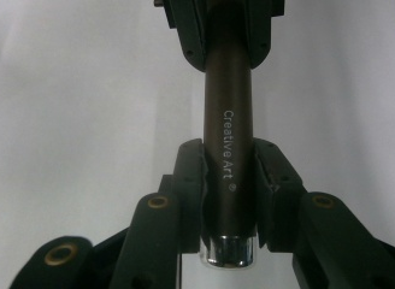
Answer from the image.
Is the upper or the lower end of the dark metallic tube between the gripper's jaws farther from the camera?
upper
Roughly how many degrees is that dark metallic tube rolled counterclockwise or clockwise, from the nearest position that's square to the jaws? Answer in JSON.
{"direction": "clockwise", "degrees": 1}
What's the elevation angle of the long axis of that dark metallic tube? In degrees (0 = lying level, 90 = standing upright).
10 degrees
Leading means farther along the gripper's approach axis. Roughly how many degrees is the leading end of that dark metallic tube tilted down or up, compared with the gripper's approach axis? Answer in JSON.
{"direction": "up", "degrees": 62}
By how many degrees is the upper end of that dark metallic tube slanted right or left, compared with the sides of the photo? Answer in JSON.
{"direction": "none", "degrees": 0}
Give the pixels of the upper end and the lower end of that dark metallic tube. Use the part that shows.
x=227, y=0 and x=228, y=267
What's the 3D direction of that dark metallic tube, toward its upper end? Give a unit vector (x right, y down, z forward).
[0.02, -0.98, 0.19]
